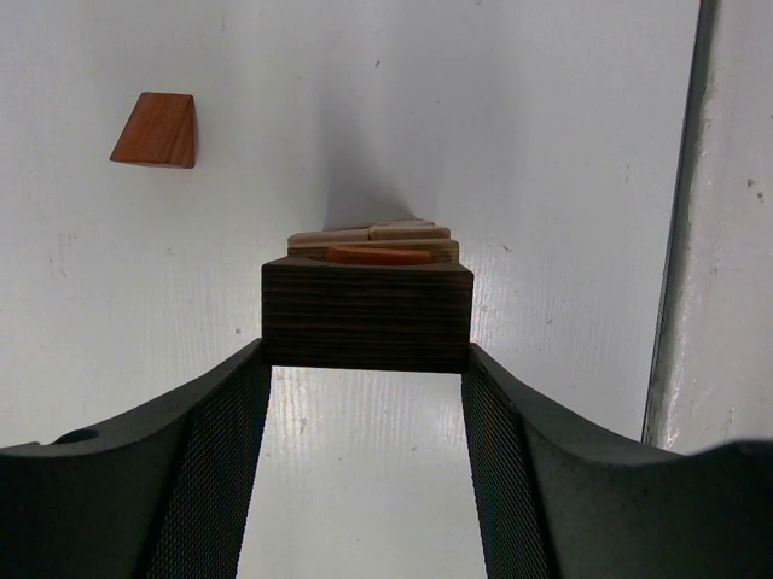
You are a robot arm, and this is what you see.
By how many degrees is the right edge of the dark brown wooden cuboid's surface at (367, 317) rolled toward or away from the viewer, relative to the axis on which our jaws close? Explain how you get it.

Normal (right, down, forward): x=0.02, y=0.19, z=-0.98
Line between the fingertips: x=1.00, y=0.01, z=0.00
Result: 1° away

